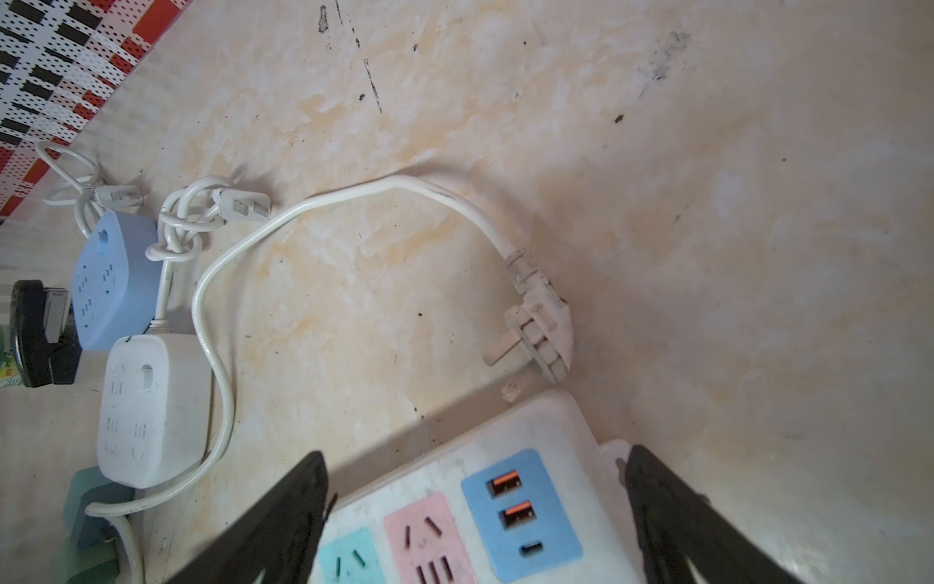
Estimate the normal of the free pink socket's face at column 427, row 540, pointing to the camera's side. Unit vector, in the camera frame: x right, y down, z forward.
[-0.37, -0.07, -0.93]

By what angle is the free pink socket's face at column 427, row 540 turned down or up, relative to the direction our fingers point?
Up by 33°

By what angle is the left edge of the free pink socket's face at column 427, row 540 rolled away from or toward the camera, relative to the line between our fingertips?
Away by 21°

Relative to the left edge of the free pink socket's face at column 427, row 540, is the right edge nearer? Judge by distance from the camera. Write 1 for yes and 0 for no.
1

